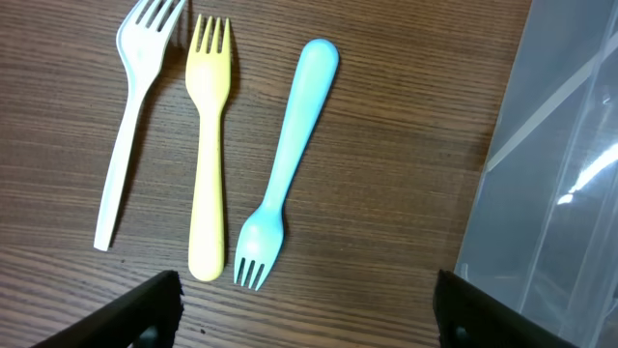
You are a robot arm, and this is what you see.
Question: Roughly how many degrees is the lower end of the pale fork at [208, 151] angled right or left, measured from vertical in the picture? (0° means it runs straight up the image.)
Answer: 0°

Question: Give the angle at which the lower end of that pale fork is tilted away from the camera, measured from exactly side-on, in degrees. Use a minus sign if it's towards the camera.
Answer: 3

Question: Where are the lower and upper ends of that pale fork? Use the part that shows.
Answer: [208, 280] and [209, 16]

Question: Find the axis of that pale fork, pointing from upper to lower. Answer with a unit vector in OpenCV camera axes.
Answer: x=-0.04, y=0.99, z=0.10

